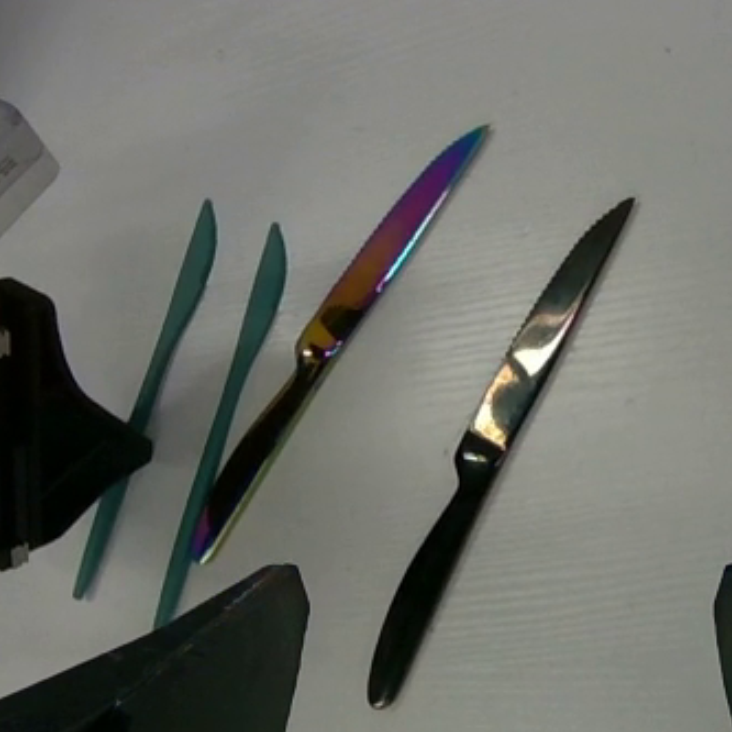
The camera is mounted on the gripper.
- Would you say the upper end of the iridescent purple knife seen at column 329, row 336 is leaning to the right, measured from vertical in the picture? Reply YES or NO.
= YES
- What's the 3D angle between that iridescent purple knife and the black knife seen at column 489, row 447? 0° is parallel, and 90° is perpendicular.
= 9 deg.
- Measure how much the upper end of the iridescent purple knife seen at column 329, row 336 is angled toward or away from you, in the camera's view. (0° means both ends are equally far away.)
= 9 deg toward me.
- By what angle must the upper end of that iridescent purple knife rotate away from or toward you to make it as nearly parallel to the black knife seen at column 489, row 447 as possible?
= Turn it 5 deg away from me.
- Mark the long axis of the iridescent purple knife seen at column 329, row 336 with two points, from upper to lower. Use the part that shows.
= column 473, row 116 and column 188, row 555
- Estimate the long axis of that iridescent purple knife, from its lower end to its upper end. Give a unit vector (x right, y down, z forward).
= (0.55, -0.83, -0.14)
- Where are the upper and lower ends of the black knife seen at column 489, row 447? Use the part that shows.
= column 615, row 190 and column 365, row 703
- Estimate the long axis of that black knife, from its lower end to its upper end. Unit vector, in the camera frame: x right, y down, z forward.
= (0.42, -0.90, -0.07)
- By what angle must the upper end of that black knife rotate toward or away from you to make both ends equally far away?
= Turn it 6 deg away from me.
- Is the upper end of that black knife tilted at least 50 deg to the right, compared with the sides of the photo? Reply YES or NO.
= NO
